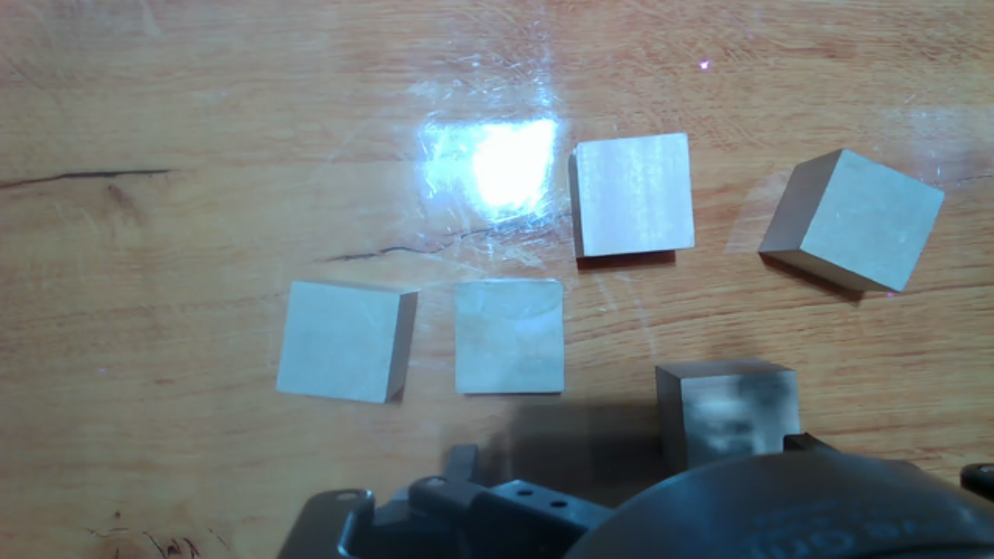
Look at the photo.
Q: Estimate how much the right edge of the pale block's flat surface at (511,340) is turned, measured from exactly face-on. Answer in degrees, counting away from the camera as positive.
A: 0
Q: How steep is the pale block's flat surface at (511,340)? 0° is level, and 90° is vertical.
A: 2°
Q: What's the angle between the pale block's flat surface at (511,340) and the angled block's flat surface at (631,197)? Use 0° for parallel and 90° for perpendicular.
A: 2°
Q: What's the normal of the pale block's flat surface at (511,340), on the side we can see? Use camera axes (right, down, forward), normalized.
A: [-0.03, 0.05, -1.00]
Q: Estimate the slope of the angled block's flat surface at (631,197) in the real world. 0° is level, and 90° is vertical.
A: 1°
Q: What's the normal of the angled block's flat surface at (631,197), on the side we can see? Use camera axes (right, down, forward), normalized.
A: [-0.04, 0.01, -1.00]
